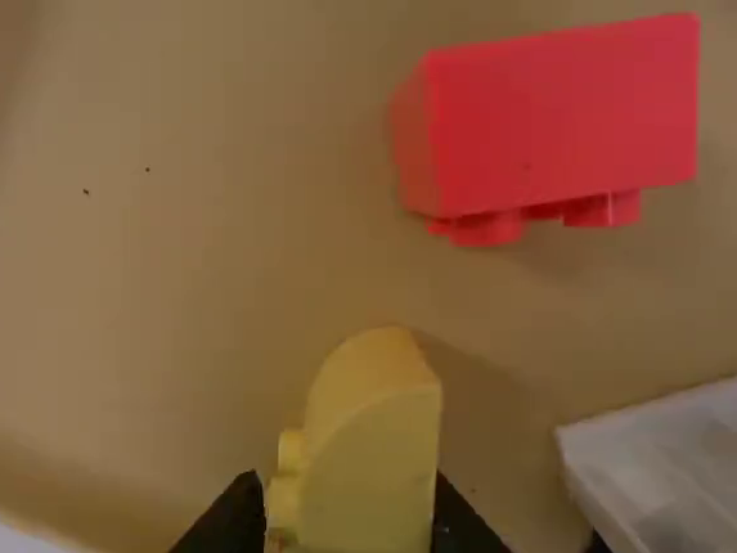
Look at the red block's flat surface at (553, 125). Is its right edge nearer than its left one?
No
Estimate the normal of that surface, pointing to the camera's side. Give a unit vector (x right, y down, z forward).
(0.08, 0.16, -0.98)
